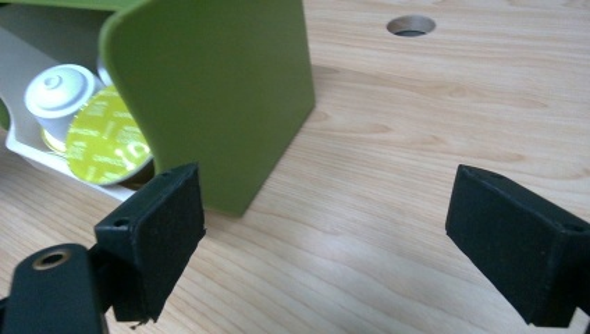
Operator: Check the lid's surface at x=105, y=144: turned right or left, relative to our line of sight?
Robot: Left.
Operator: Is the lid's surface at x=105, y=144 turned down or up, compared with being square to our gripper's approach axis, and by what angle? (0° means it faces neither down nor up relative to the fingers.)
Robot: 38° up.
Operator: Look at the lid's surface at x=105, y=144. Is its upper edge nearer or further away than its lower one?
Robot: Further away.
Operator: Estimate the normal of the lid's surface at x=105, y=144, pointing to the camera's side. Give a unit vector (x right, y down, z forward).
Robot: [-0.16, -0.35, -0.92]
